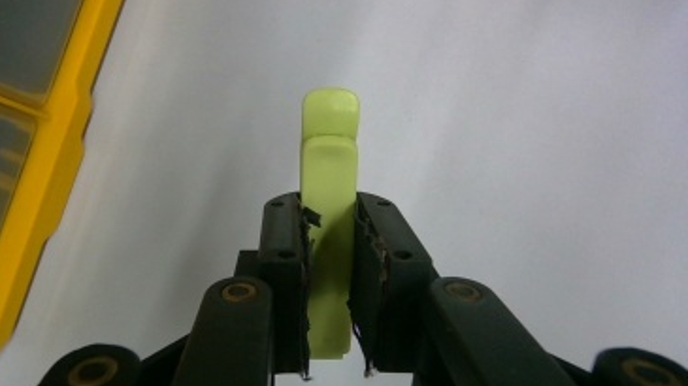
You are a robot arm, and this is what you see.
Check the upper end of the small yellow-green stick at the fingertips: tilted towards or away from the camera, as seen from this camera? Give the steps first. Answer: Ends: upper (329, 89); lower (331, 359)
Axis, lower to upper (right, down, forward): x=0.00, y=-0.97, z=-0.25
Result: towards
